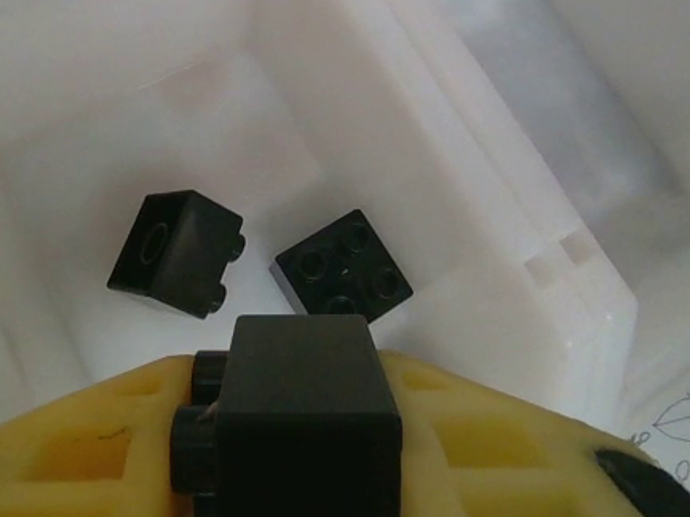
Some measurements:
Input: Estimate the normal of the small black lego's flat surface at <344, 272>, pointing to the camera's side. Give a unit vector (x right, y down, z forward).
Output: (0.23, -0.17, -0.96)
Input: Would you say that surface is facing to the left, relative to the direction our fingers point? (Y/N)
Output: N
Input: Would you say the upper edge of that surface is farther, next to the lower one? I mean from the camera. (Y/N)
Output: Y
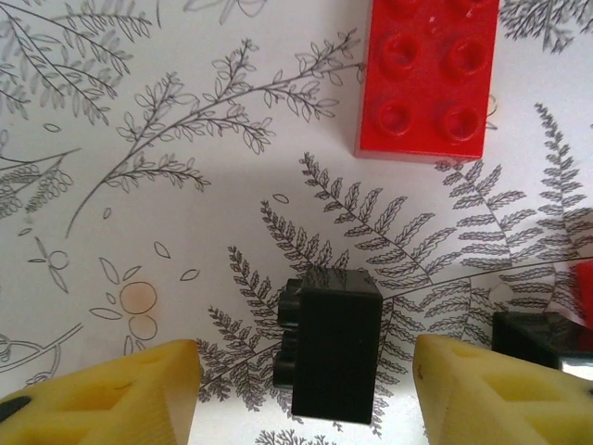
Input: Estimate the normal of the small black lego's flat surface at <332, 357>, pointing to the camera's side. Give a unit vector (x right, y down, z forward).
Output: (-0.08, 0.05, -1.00)
